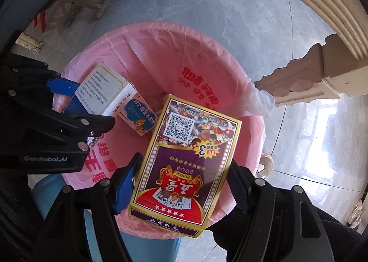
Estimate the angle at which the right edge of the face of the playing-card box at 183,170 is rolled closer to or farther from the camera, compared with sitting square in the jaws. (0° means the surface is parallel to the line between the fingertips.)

Farther from the camera by 2°

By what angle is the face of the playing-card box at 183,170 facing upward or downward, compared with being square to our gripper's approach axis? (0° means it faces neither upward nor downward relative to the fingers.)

Upward by 29°

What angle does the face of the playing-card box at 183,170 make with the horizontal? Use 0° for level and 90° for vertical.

13°

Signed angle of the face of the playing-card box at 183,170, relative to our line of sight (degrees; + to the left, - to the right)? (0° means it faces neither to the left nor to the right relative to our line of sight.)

-3

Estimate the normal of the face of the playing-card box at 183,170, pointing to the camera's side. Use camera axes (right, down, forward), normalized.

(0.05, -0.15, -0.99)

